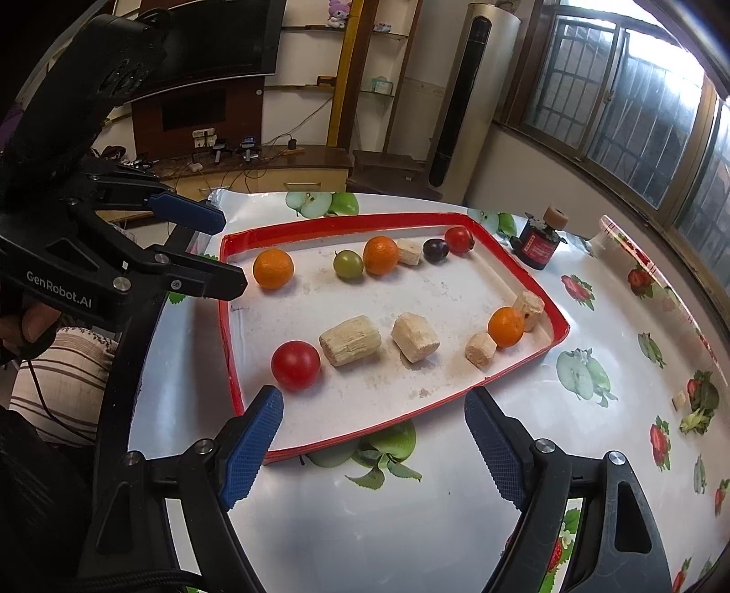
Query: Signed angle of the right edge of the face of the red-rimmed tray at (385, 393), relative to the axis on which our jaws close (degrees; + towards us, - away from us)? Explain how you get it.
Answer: Normal (right, down, forward): (0.15, -0.69, -0.71)
Line between the fingertips: (1.00, 0.00, -0.02)
Result: -10
